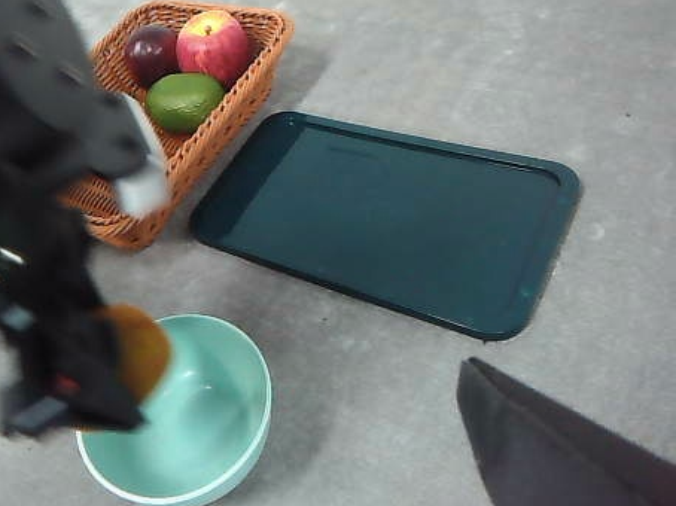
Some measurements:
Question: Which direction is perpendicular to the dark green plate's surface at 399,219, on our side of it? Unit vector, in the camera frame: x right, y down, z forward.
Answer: [-0.12, -0.62, -0.78]

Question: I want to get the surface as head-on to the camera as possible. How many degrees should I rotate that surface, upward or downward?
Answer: Turn it 41° downward

